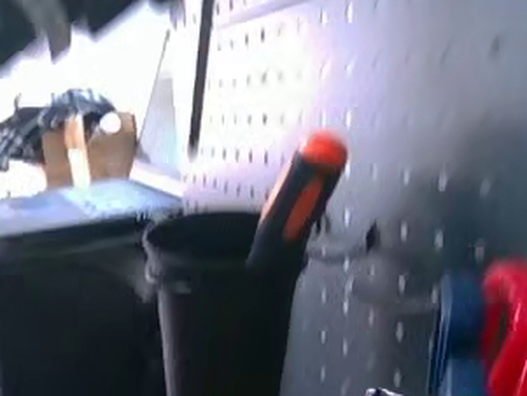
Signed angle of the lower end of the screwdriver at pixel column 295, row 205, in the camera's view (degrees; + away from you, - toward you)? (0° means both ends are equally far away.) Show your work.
Ends: lower column 262, row 274; upper column 330, row 133
Axis, upper to lower (right, down, forward): (-0.40, 0.91, 0.07)
Result: 4
